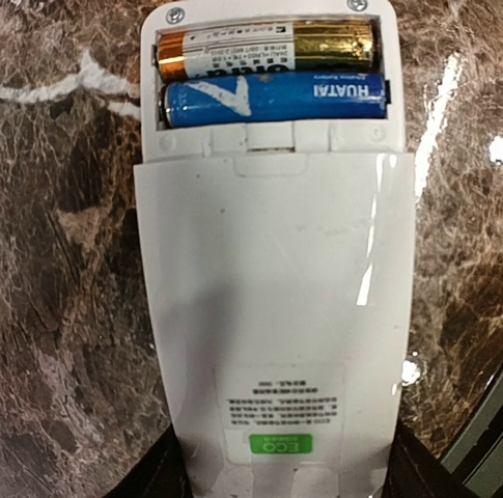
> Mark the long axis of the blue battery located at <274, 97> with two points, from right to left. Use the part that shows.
<385, 97> and <163, 107>
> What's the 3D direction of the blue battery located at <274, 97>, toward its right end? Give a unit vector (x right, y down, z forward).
(0.99, -0.02, -0.14)
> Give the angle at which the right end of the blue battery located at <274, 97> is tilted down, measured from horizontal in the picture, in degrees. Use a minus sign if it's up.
-3
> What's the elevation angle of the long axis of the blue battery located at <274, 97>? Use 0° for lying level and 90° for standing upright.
0 degrees
